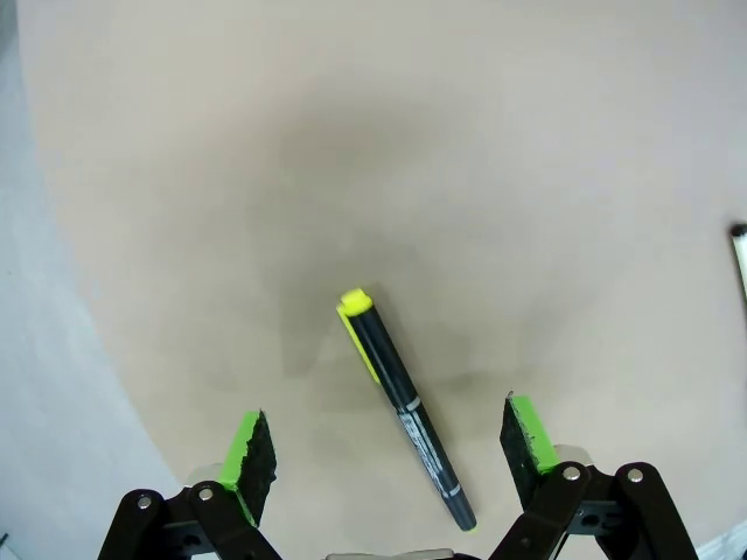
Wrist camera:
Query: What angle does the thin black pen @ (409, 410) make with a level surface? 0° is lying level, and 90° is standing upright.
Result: 0°
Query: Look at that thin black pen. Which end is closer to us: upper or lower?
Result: the upper end
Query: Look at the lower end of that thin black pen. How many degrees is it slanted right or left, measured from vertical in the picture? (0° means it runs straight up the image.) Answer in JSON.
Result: {"direction": "right", "degrees": 27}
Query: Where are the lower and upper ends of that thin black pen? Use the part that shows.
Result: (471, 529) and (349, 292)
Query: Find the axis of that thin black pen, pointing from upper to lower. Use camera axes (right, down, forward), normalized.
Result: (0.42, 0.87, 0.25)
